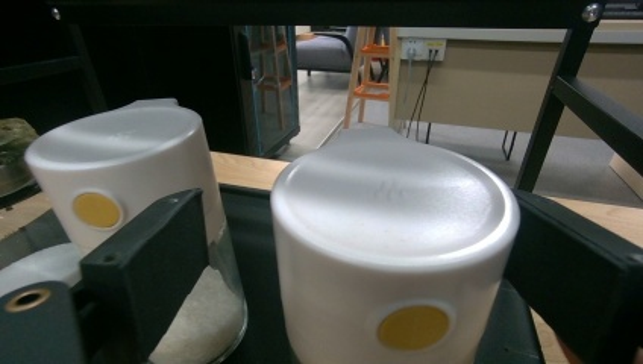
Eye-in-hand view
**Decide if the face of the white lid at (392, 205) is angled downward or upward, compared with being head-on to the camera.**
up

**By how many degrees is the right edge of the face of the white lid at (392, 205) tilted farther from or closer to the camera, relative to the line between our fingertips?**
1° closer

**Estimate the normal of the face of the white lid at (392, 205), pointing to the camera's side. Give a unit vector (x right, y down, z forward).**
(-0.02, -0.86, -0.51)

